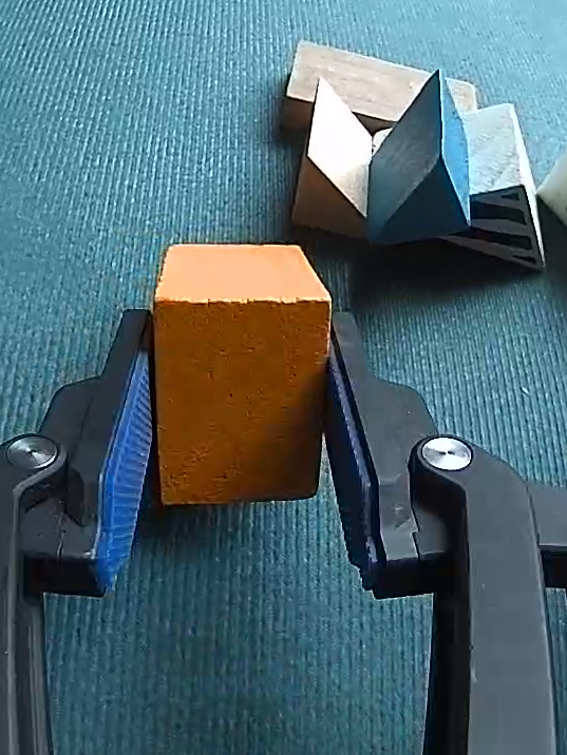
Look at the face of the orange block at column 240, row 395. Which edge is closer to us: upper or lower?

Upper.

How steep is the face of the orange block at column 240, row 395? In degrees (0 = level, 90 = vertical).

45 deg.

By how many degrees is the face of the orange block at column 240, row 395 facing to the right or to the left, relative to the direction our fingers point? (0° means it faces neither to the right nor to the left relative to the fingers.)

0 deg.

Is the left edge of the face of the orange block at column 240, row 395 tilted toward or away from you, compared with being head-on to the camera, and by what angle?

1 deg toward.

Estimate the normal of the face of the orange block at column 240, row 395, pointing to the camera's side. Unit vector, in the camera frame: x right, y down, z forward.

(0.09, 0.40, -0.91)

